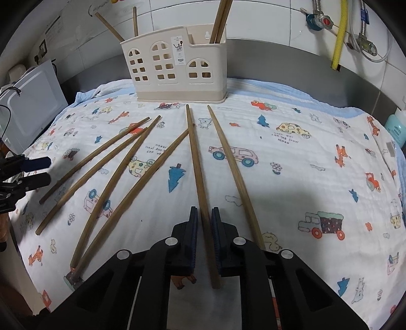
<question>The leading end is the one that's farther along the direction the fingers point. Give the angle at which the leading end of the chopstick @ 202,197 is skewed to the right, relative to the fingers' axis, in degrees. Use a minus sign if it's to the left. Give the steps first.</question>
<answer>Ends: upper 188,104; lower 216,288
Axis, lower to upper (right, down, forward): [-0.13, -0.75, 0.65]
Fingers: [0.00, -0.21, 0.98]
Result: -10</answer>
